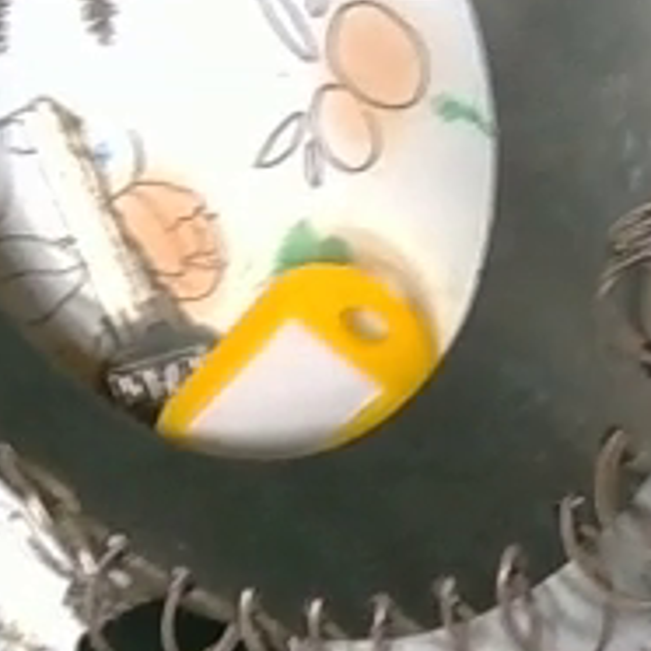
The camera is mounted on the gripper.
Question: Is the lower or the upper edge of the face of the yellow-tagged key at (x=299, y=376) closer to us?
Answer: The upper edge

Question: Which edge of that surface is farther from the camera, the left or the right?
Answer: The left edge

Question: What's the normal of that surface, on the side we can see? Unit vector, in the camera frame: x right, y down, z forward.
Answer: (-0.48, 0.42, -0.77)

